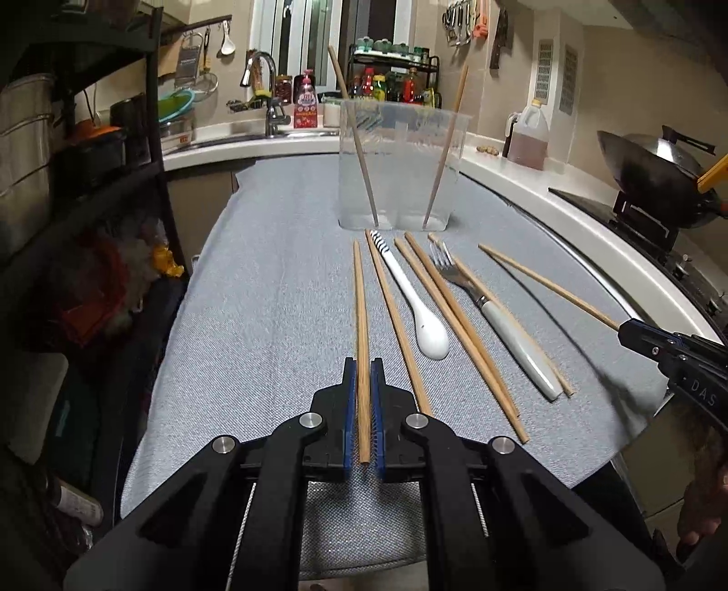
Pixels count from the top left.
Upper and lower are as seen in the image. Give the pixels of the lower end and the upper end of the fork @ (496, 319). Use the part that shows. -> (559, 395) and (427, 246)
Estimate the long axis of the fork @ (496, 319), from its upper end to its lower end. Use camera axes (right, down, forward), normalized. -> x=0.26, y=0.56, z=-0.79
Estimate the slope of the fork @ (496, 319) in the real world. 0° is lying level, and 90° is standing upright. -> 4 degrees
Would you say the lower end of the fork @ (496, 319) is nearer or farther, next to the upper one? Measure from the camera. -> nearer
